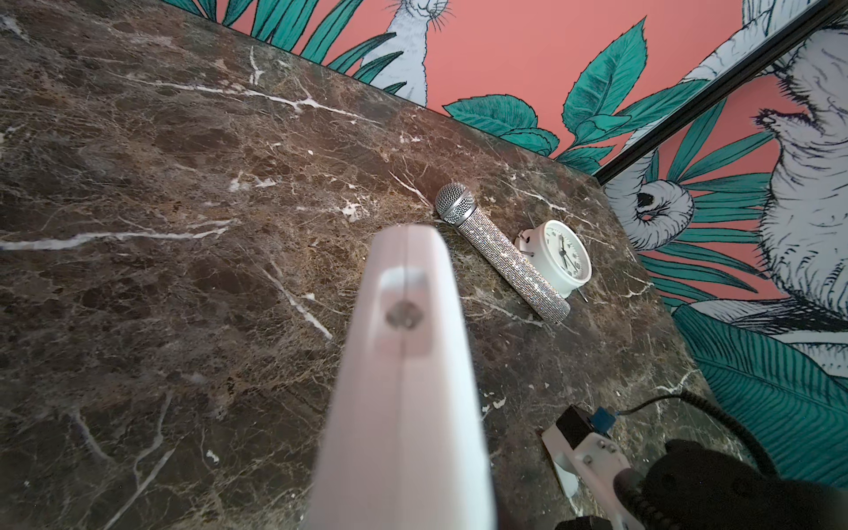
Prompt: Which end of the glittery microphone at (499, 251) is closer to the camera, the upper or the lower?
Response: Upper

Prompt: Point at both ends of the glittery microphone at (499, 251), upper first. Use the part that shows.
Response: (440, 189) and (563, 320)

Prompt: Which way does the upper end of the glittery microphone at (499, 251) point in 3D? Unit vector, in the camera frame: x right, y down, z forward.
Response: x=-0.72, y=-0.69, z=-0.12

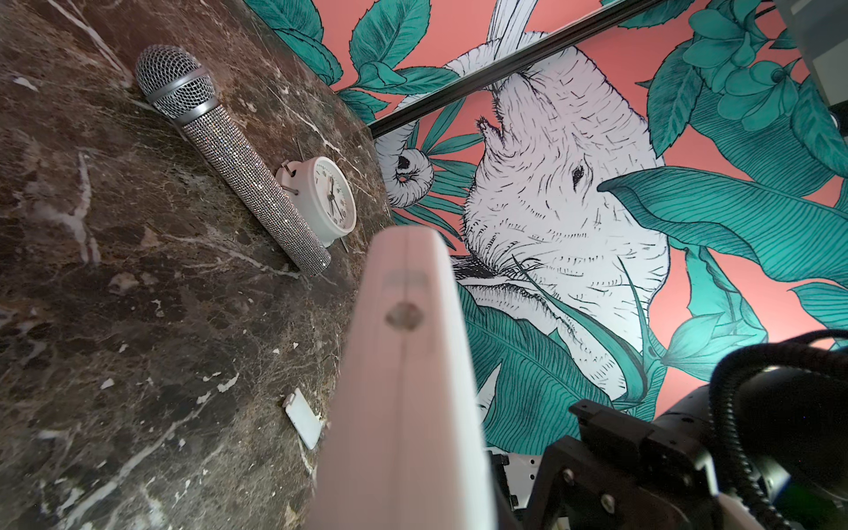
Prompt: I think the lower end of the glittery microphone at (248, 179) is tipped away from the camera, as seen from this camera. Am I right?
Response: Yes

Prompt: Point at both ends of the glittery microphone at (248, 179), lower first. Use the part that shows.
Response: (322, 270) and (144, 48)

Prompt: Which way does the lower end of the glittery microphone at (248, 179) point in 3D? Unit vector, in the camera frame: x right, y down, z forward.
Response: x=0.35, y=0.66, z=0.66

